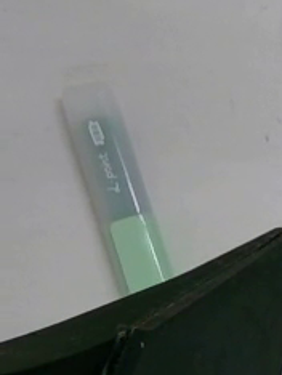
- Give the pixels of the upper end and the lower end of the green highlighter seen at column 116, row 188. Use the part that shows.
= column 83, row 85 and column 147, row 288
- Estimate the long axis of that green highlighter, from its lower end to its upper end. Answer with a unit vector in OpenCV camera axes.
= [-0.26, -0.94, 0.23]
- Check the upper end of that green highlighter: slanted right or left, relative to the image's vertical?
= Left.
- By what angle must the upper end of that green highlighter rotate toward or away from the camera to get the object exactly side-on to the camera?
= Turn it 14° toward the camera.
